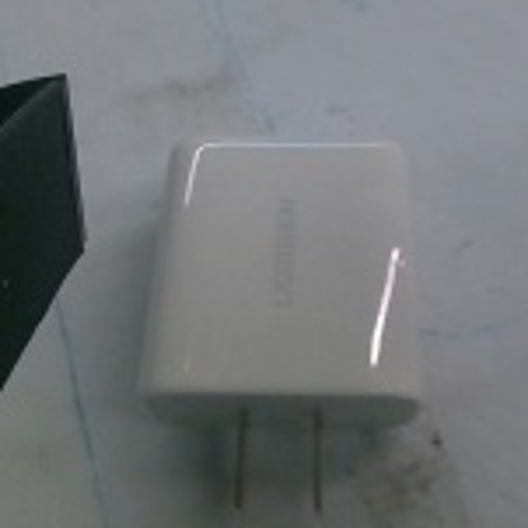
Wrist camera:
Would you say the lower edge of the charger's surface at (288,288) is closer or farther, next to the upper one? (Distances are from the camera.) Closer
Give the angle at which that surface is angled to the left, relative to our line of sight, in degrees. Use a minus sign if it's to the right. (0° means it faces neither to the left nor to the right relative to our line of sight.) 0
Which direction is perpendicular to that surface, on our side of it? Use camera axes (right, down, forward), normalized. x=-0.03, y=-0.40, z=-0.92
